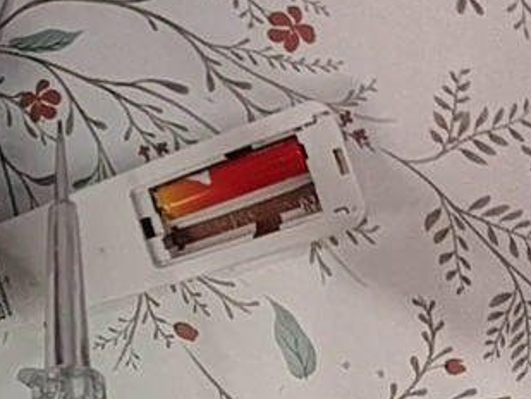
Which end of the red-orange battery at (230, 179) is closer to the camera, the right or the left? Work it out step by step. Ends: right (304, 153); left (156, 207)
Axis, left to right (right, down, forward): x=0.93, y=-0.32, z=-0.15
Result: Right
